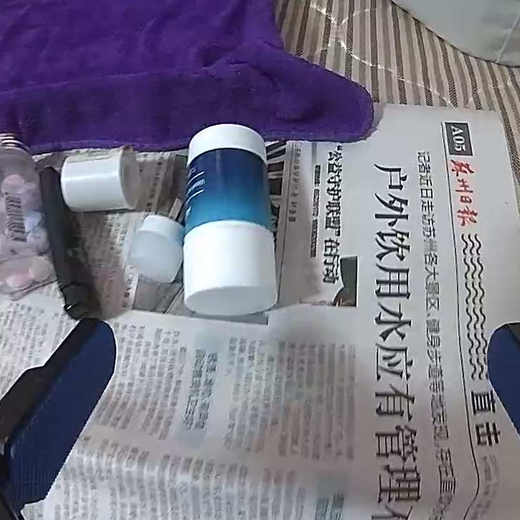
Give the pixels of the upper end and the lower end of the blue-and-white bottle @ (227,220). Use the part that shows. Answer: (224,123) and (233,317)
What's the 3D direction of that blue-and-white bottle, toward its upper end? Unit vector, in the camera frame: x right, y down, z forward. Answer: x=-0.08, y=-0.93, z=0.36
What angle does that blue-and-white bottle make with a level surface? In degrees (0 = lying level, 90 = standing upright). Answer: 4°
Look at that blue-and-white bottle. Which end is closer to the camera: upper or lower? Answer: Lower
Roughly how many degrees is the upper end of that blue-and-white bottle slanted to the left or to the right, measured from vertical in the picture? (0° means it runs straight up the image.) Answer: 3° left
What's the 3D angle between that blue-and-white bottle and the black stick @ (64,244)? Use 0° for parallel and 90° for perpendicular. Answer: 23°
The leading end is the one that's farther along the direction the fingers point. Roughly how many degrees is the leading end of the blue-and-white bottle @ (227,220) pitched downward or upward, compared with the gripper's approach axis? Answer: 47° up
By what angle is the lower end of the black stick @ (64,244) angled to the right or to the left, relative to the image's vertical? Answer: 15° right
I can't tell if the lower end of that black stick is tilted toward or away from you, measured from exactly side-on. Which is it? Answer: Toward
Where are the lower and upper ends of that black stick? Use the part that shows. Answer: (88,321) and (46,166)
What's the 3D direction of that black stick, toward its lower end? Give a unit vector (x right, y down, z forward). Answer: x=0.45, y=0.81, z=-0.37
